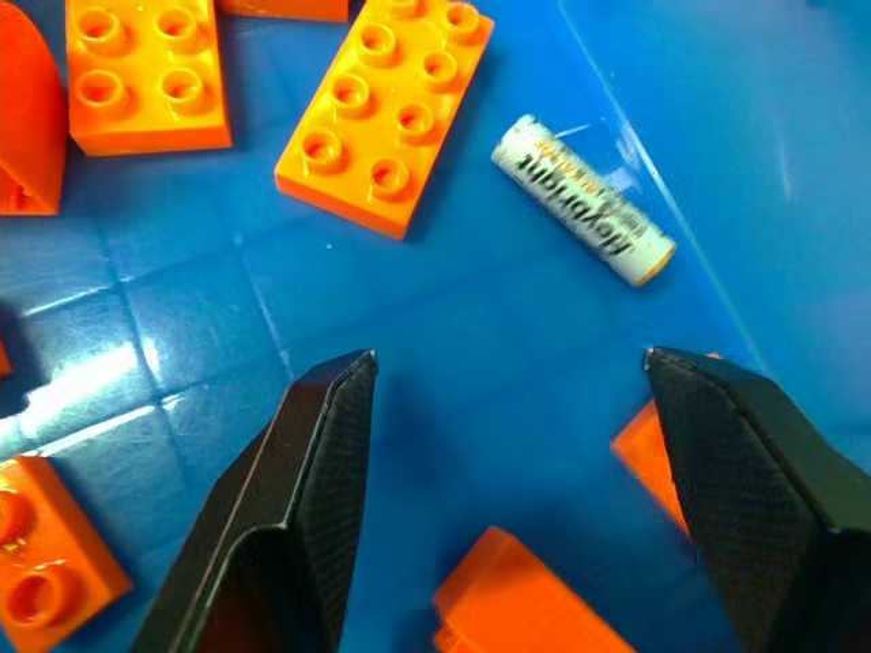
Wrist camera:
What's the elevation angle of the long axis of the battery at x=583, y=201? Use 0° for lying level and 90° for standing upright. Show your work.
Ends: right x=659, y=272; left x=507, y=130
Axis, left to right (right, down, forward): (0.72, 0.69, -0.03)
Up: (0.17, -0.25, -0.95)
Result: 1 degree

